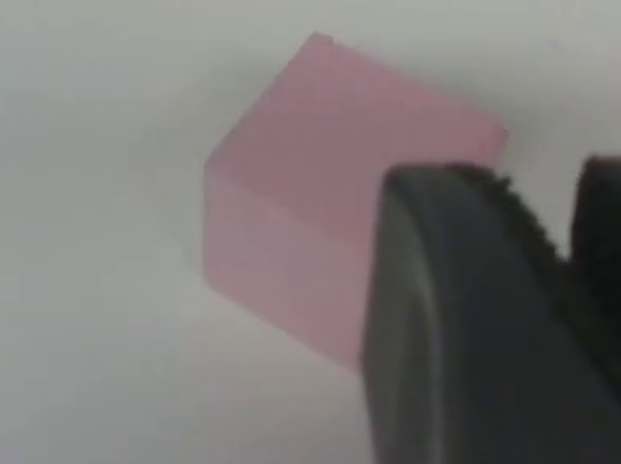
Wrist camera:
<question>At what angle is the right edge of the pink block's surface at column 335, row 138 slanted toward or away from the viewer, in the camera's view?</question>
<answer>away by 4°</answer>
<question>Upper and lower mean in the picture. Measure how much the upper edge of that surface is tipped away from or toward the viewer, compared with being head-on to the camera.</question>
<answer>away by 40°</answer>
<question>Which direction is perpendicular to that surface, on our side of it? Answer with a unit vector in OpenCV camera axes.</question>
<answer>(0.04, -0.60, -0.80)</answer>
